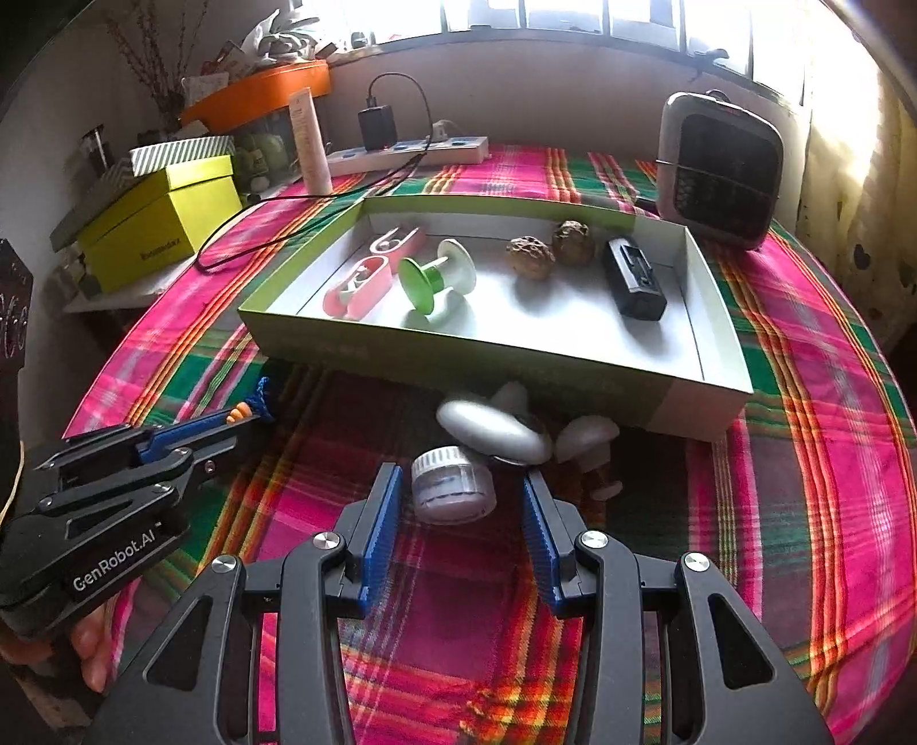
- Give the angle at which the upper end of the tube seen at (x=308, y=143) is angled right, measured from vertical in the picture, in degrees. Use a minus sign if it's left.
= -12
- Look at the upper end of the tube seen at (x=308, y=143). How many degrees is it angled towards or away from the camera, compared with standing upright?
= 5° away from the camera
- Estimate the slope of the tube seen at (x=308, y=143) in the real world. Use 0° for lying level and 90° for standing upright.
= 85°
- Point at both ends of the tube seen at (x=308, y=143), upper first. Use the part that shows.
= (x=298, y=90) and (x=321, y=197)
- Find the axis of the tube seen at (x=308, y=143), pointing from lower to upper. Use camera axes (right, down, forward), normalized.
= (-0.09, -0.72, -0.69)
